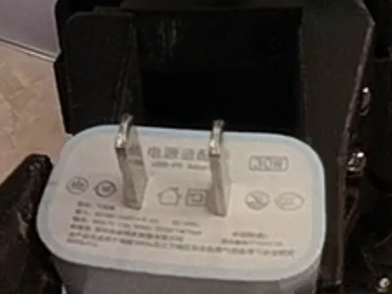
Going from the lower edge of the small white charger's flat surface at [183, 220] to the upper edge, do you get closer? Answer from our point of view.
No

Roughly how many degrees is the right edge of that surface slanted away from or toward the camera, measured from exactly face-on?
6° toward the camera

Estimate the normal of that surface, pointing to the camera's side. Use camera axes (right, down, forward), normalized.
x=-0.07, y=-0.56, z=-0.83

